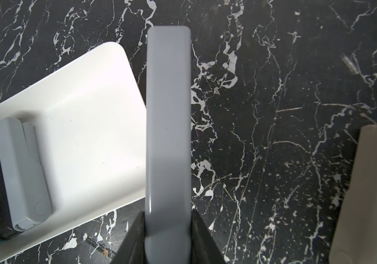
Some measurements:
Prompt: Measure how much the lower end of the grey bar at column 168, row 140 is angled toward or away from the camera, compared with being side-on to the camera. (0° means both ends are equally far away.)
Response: 5° toward

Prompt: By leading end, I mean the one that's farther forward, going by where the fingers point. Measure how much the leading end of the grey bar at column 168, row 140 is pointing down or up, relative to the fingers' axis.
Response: 57° up

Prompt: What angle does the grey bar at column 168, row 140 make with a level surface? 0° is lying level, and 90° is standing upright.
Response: 6°

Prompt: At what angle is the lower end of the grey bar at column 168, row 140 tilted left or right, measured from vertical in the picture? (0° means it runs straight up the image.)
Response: 1° left

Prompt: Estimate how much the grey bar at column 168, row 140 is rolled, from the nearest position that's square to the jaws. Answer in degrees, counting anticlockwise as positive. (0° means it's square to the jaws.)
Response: 0

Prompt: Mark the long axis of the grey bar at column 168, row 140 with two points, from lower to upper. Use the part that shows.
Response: column 166, row 263 and column 169, row 25

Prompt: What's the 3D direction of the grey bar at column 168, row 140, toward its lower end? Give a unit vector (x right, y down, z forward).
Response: (0.01, 0.99, -0.11)

